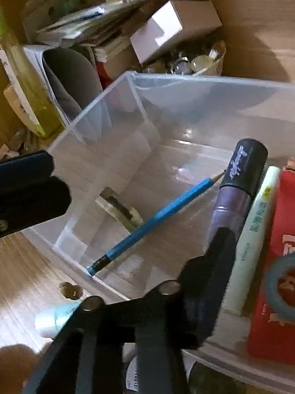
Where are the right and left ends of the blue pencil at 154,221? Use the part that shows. 223,171 and 88,272
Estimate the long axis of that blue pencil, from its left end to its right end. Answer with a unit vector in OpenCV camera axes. (0.82, -0.57, -0.03)
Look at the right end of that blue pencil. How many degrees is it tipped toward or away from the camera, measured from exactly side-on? toward the camera by 4°
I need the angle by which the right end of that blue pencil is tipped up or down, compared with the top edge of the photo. up by 37°
